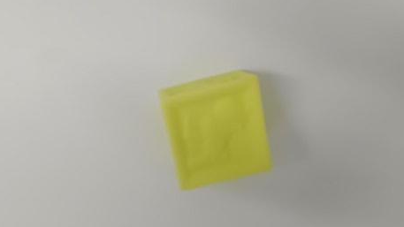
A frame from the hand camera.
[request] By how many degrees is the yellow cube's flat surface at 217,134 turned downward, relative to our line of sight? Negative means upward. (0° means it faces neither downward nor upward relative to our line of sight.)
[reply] 8
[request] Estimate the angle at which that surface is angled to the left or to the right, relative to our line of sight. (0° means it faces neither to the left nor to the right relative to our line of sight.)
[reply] 4° right
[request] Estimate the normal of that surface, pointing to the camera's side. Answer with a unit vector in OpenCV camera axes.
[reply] x=0.03, y=0.09, z=-1.00
